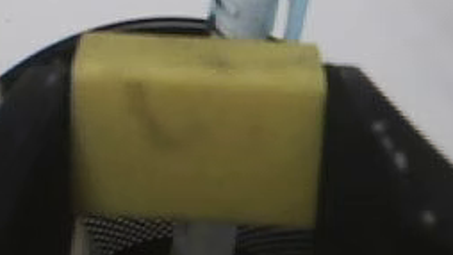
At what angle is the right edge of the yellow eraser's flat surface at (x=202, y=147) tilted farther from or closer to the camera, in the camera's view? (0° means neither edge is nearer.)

3° closer

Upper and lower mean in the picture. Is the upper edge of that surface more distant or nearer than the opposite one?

nearer

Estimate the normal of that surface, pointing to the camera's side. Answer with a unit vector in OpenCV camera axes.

x=-0.02, y=0.50, z=-0.86

